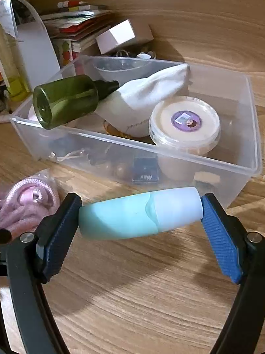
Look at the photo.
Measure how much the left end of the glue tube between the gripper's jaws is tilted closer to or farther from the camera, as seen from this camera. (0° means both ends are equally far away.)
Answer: 0°
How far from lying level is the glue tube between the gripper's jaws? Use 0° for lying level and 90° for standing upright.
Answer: 0°
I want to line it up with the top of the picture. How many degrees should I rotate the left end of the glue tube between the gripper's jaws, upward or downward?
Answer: Turn it up by 11°
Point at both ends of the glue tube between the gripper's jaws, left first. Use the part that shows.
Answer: x=78, y=225 and x=201, y=201
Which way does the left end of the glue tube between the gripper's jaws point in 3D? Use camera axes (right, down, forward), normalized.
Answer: [-0.98, 0.19, 0.01]
